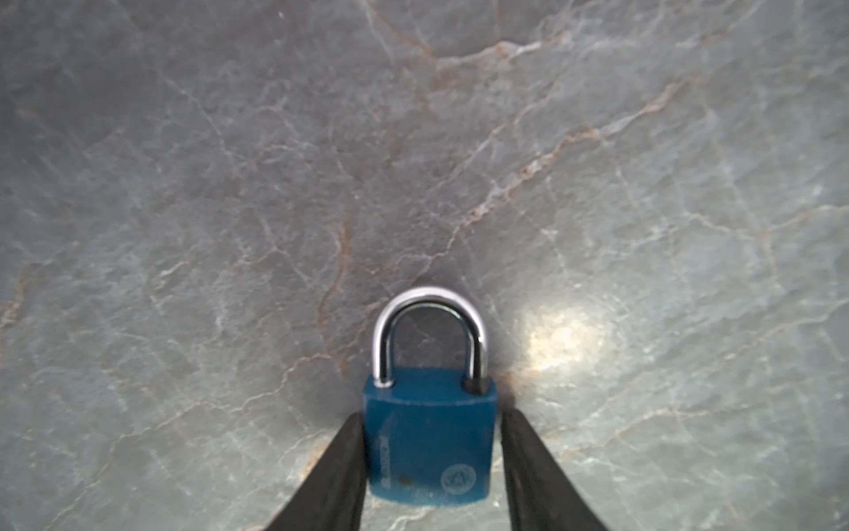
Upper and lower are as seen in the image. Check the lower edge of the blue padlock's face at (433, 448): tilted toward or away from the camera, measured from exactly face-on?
Away from the camera.
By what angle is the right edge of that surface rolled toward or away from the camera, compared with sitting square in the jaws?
Toward the camera by 1°.
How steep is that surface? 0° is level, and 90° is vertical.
3°.
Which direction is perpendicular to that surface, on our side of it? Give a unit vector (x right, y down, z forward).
x=-0.02, y=0.26, z=-0.96
